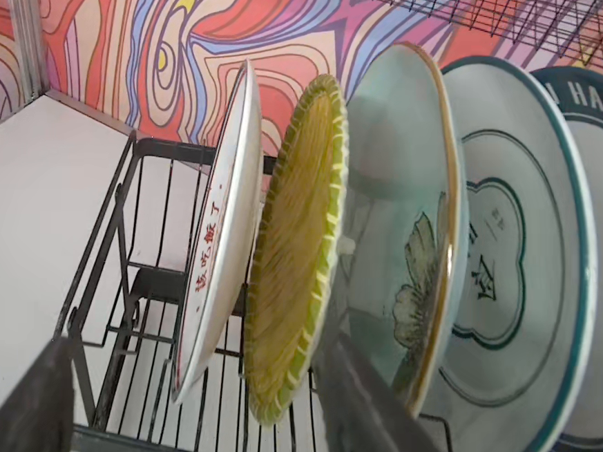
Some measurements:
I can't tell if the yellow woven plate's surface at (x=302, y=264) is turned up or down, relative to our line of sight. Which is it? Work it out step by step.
Normal (right, down, forward): x=-0.94, y=-0.25, z=-0.22
Result: up
